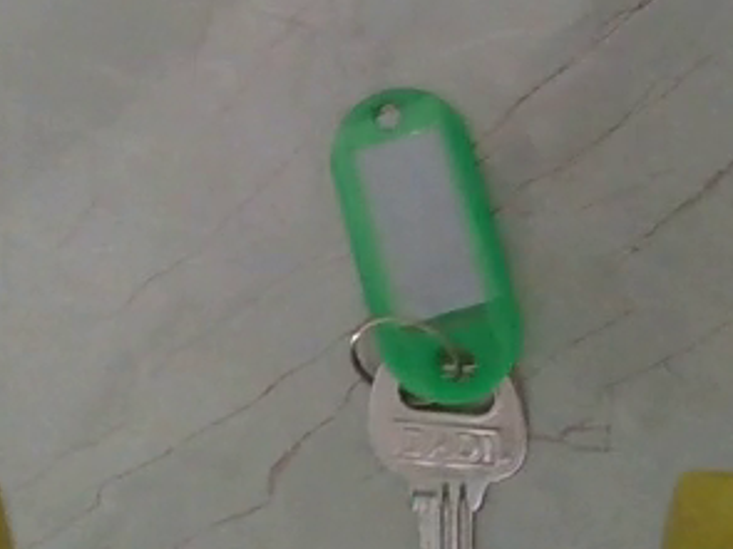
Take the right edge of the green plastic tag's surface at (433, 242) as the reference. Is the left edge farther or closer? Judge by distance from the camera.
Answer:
Farther.
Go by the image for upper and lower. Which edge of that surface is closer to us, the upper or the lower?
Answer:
Upper.
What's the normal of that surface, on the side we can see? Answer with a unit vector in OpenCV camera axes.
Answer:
[-0.31, 0.19, -0.93]
